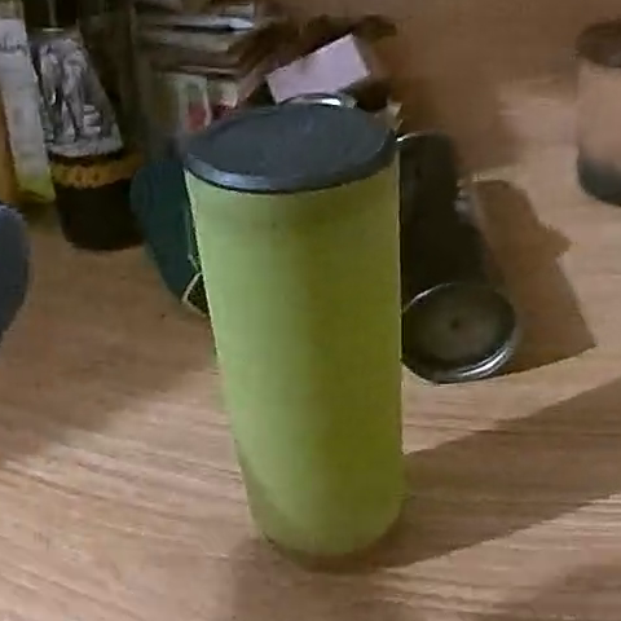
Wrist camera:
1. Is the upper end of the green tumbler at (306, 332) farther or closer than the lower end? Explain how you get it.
Ends: upper (283, 103); lower (333, 558)
Axis, lower to upper (right, down, forward): [-0.08, -0.83, -0.56]
Result: Closer.
